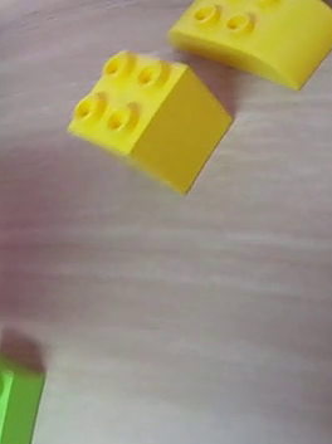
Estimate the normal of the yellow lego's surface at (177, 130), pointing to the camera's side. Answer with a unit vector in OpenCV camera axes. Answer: [0.72, 0.40, -0.57]
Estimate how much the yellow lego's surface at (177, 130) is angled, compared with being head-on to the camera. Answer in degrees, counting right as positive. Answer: 49
